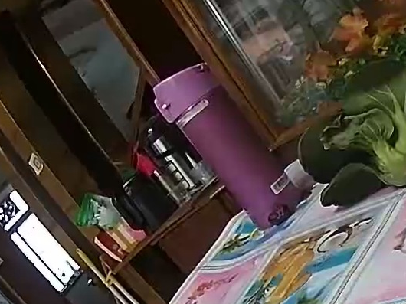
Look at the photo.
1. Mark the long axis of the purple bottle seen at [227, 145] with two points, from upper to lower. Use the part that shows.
[174, 70] and [284, 221]
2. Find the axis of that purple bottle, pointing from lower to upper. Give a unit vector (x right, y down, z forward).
x=-0.62, y=-0.79, z=0.00
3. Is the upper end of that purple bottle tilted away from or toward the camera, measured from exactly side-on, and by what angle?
1° toward
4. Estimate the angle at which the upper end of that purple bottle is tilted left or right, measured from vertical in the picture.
36° left
